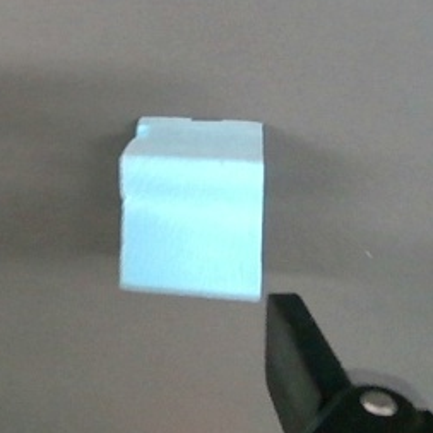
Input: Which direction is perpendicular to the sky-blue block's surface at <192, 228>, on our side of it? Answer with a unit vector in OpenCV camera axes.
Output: (-0.03, 0.35, -0.94)
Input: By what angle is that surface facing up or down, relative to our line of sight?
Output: Down by 21°
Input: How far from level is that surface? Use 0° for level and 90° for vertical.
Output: 2°
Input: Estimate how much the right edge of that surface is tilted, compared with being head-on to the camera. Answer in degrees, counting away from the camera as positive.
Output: -4
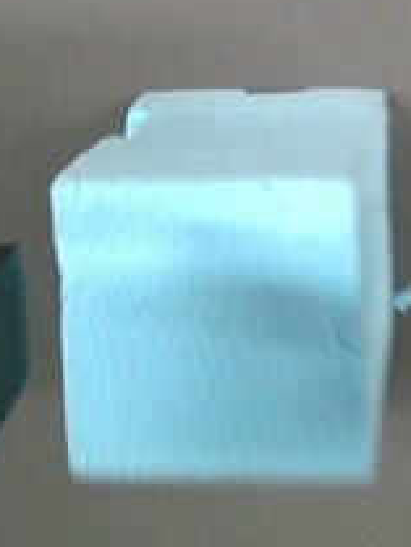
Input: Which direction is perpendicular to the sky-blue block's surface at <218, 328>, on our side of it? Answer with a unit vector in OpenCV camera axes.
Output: (-0.19, 0.40, -0.90)
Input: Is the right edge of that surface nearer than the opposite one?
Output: Yes
